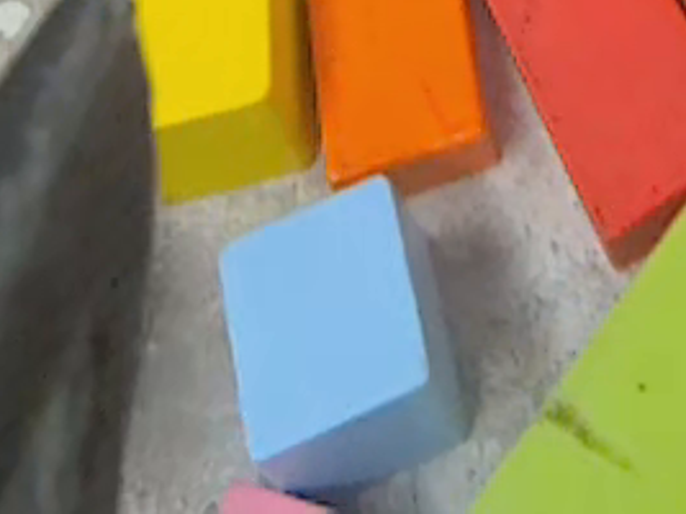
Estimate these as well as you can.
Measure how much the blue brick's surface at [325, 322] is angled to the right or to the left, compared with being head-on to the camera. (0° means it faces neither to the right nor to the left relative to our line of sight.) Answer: To the left by 17 degrees
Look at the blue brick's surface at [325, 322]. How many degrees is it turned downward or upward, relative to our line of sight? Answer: Upward by 17 degrees
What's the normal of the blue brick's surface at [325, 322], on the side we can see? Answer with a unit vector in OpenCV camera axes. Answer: [-0.28, -0.31, -0.91]
